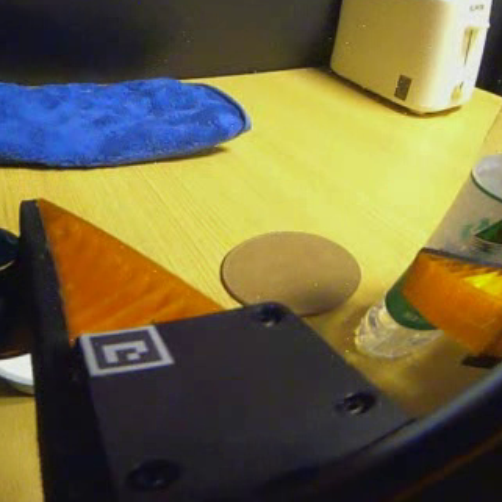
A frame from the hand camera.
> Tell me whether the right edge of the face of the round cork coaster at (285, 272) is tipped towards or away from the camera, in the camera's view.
away
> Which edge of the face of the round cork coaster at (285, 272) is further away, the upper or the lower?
upper
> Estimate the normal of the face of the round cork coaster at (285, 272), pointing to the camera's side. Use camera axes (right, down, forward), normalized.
[0.28, -0.74, -0.62]
